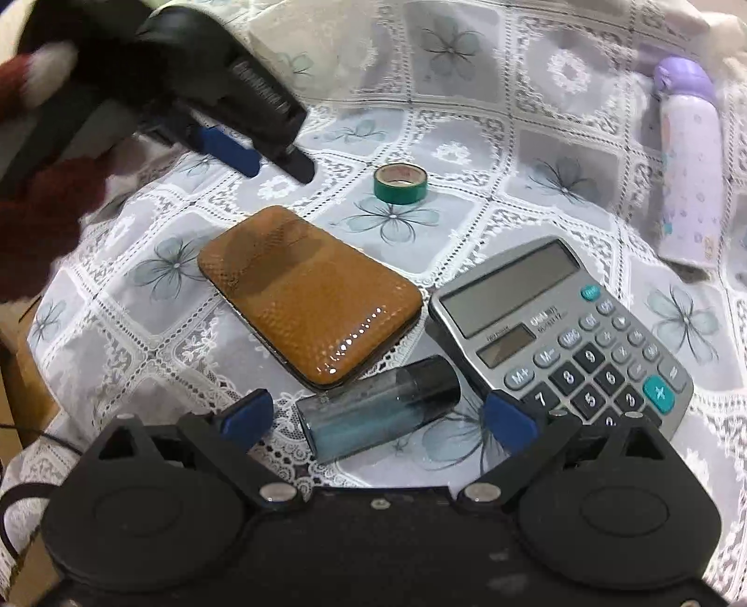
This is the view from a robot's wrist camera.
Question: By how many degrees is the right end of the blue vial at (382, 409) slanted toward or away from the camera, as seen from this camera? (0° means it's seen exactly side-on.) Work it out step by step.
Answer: Ends: right (457, 375); left (305, 439)
Axis, left to right (right, down, forward): x=0.90, y=-0.29, z=0.31
Result: away by 14 degrees

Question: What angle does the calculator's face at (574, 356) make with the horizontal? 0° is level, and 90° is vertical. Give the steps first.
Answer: Normal (right, down, forward): x=-0.05, y=-0.64, z=-0.76
Up: x=-0.08, y=-0.66, z=-0.74
Result: 3 degrees

